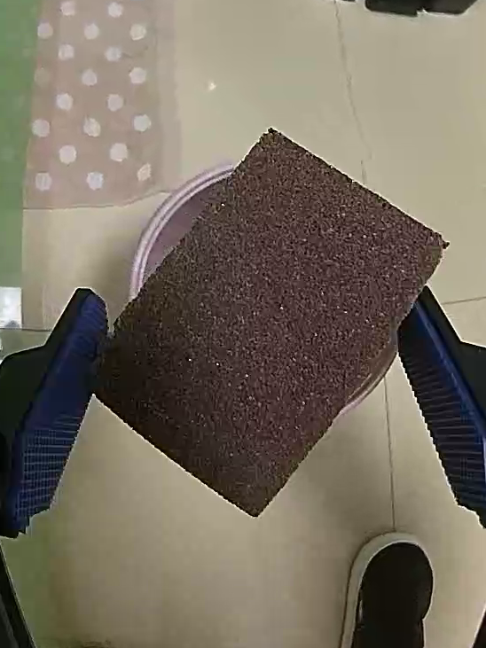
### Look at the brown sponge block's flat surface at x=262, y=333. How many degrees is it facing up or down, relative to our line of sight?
up by 9 deg

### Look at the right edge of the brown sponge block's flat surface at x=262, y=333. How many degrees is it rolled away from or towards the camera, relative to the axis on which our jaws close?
towards the camera by 2 deg

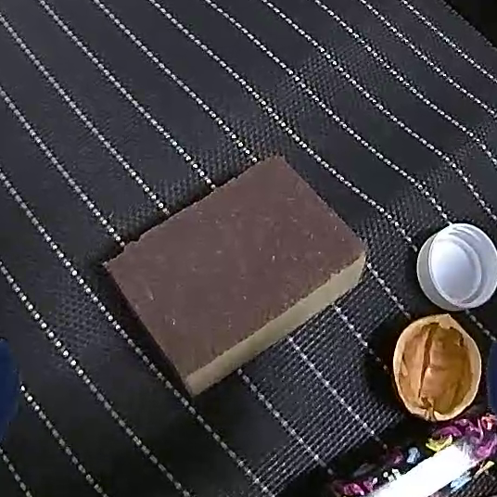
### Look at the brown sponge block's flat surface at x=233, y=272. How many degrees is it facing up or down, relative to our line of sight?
up by 24 deg

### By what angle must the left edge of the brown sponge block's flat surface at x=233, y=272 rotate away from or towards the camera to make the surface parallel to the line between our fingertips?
0 deg

